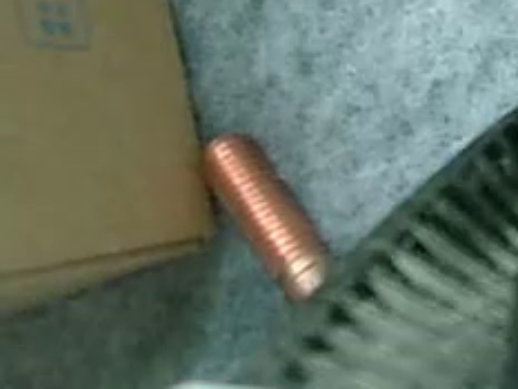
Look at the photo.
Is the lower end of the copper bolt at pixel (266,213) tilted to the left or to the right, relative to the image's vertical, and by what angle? Right by 36 degrees
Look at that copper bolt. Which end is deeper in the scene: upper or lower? Upper
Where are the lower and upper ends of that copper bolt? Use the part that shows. (319,287) and (213,140)
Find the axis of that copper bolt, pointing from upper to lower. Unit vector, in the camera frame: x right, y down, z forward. [0.53, 0.74, -0.41]
